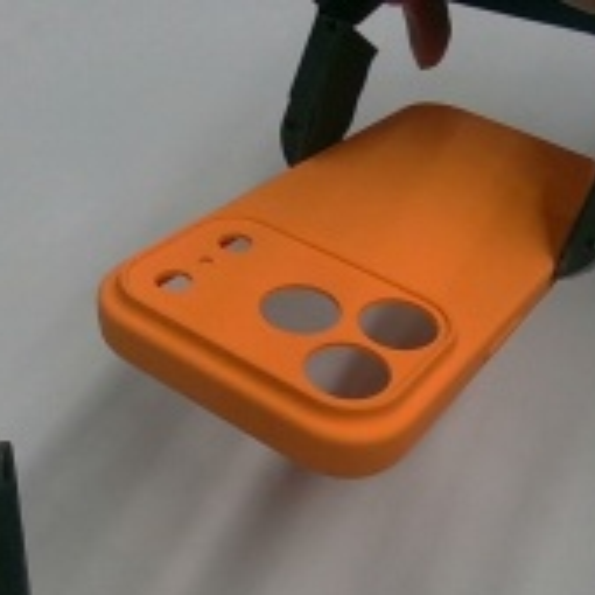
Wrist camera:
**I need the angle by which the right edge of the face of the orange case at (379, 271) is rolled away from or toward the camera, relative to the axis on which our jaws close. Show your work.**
Normal (right, down, forward): (0.12, -0.79, -0.60)
Line between the fingertips: (1.00, 0.00, -0.04)
Result: 8 deg away

